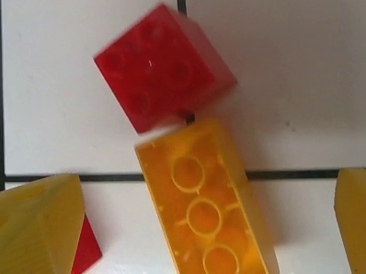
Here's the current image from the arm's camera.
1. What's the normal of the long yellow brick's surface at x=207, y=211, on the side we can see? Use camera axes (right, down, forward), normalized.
(-0.28, 0.11, -0.95)
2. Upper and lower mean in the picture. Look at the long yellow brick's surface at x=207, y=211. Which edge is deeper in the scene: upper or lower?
Lower
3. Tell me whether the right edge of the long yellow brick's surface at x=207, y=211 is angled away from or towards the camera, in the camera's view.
Towards
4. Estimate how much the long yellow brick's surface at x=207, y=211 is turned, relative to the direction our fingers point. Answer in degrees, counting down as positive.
-33
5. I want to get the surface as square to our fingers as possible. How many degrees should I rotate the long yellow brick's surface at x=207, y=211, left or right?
Turn it right by 15°
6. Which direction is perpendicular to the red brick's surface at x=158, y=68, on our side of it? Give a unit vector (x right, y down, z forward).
(-0.24, 0.25, -0.94)
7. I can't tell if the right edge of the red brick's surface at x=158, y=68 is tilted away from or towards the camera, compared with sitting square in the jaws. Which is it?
Towards
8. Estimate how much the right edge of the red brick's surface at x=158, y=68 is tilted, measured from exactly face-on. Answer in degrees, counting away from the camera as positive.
-18
